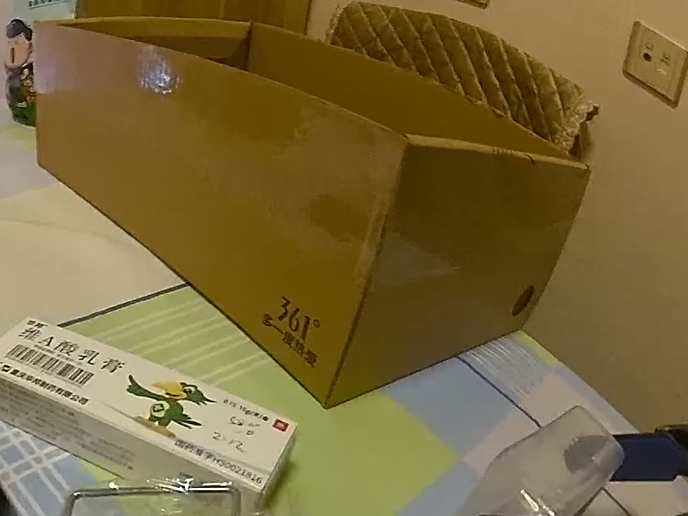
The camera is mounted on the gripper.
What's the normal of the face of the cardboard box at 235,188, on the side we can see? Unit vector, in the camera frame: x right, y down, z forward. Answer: [-0.67, 0.17, -0.72]
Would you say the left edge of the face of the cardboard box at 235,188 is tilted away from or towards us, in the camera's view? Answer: away from us
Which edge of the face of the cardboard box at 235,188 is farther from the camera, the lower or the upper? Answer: the lower edge
